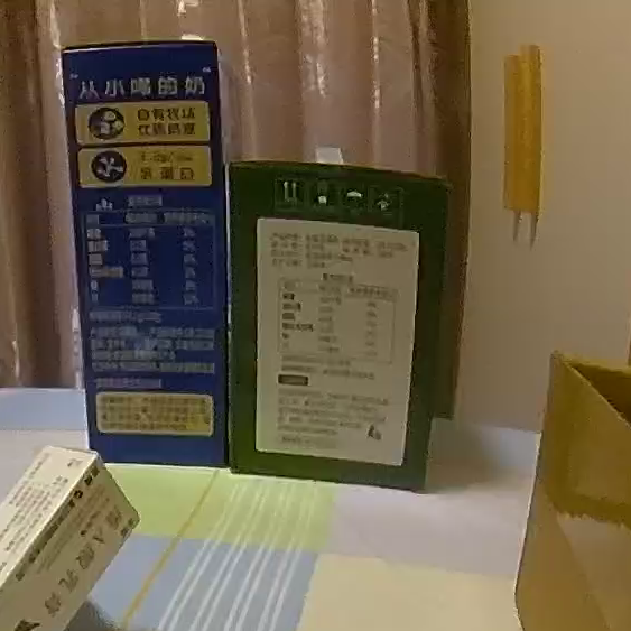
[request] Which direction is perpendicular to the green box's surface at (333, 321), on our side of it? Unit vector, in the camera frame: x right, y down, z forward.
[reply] [-0.02, 0.17, -0.99]
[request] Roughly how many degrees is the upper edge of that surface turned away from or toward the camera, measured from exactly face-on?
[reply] 10 deg toward.
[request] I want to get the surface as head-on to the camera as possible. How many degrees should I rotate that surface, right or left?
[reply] 0 deg.
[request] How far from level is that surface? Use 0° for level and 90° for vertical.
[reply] 90 deg.
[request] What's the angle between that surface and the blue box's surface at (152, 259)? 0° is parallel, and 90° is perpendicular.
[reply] 2 deg.
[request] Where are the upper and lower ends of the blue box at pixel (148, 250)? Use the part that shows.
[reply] (142, 41) and (151, 464)
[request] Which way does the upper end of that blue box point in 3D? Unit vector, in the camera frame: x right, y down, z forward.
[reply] [0.08, -0.98, -0.16]
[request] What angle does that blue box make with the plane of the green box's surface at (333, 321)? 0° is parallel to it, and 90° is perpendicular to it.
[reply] 0 deg.
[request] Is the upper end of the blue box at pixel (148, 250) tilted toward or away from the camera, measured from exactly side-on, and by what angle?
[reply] 6 deg toward.
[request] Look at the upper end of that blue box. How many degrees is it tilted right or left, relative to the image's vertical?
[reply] 1 deg left.
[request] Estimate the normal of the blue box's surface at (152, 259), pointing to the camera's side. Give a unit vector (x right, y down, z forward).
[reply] [0.02, 0.17, -0.99]
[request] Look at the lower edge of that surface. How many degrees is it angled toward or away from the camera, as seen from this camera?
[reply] 6 deg away.
